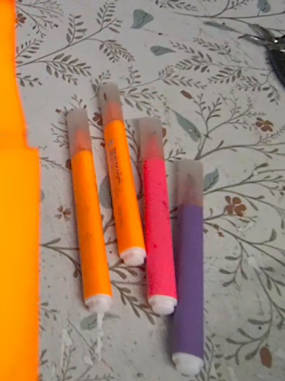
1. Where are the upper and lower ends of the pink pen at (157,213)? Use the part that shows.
(150,117) and (164,315)
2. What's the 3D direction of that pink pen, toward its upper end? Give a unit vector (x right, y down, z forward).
x=-0.03, y=-0.82, z=0.57
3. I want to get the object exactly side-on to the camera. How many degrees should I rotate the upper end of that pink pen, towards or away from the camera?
turn it 34 deg towards the camera
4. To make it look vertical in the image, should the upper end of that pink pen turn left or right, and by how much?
turn it 4 deg right
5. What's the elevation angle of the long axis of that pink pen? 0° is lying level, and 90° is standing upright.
0 deg
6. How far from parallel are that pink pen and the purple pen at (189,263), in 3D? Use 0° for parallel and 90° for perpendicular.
7 deg
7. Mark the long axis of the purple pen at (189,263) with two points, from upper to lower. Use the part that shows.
(190,160) and (189,375)
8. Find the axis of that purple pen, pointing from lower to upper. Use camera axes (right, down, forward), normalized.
x=0.08, y=-0.78, z=0.62
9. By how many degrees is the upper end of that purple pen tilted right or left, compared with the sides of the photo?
0 deg
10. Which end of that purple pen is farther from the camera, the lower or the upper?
upper
